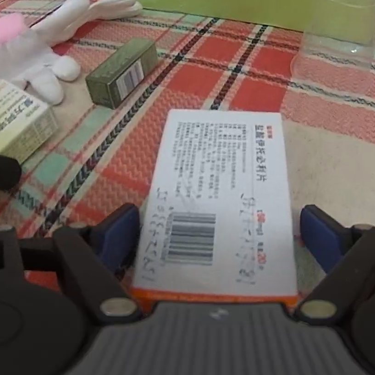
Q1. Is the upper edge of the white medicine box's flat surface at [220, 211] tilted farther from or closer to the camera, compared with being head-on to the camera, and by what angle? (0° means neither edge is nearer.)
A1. 31° farther from the camera.

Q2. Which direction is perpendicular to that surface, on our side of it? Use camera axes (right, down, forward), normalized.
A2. x=-0.11, y=-0.57, z=-0.81

